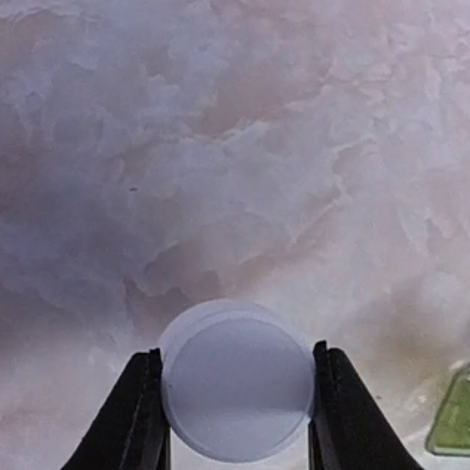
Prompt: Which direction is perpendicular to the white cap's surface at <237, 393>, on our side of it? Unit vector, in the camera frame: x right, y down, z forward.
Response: (0.13, -0.10, -0.99)

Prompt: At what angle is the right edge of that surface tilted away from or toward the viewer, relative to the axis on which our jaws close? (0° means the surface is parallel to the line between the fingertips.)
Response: 8° away

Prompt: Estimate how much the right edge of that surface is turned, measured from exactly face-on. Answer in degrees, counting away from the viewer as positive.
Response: 8

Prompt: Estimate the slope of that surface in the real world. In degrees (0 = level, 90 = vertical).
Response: 5°

